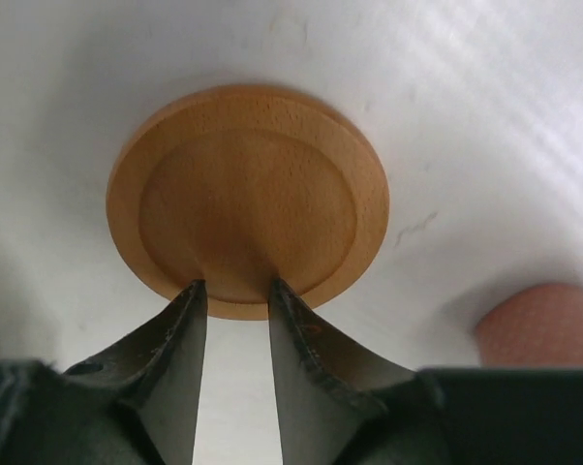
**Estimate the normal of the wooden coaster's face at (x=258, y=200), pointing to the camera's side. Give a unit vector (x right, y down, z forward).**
x=0.02, y=0.60, z=-0.80

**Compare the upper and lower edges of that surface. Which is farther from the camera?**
Lower.

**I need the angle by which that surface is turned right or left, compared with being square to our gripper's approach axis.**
5° left.

